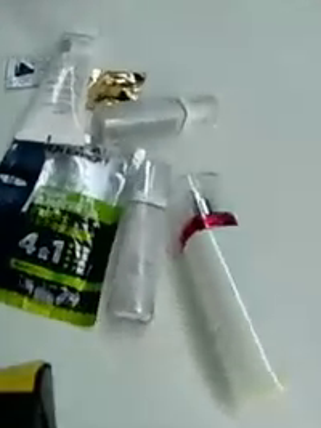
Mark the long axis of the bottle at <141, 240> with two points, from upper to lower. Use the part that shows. <155, 160> and <131, 320>
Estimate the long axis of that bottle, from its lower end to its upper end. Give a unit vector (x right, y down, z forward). [0.11, -0.81, 0.57]
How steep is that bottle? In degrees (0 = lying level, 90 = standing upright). 2 degrees.
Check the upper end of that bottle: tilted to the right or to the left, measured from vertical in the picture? To the right.
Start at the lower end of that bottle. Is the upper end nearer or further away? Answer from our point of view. Further away.
